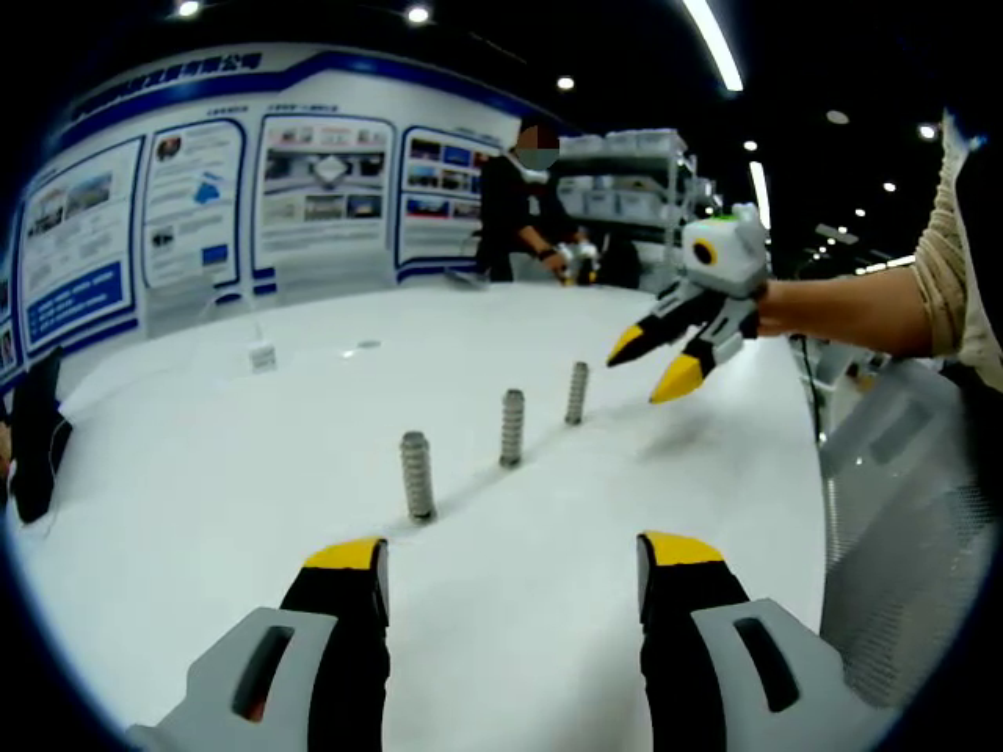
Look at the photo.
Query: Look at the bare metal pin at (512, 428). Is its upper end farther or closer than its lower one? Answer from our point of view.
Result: closer
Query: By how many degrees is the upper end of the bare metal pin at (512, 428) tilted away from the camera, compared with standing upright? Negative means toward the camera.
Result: -1
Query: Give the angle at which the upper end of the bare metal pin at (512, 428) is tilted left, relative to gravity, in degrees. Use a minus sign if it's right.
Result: 1
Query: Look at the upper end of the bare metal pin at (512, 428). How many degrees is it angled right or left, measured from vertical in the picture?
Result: right by 4 deg
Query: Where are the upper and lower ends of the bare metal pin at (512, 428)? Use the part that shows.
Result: (515, 390) and (510, 466)
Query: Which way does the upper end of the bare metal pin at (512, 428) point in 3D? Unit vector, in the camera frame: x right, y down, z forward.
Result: x=0.04, y=-0.92, z=-0.39
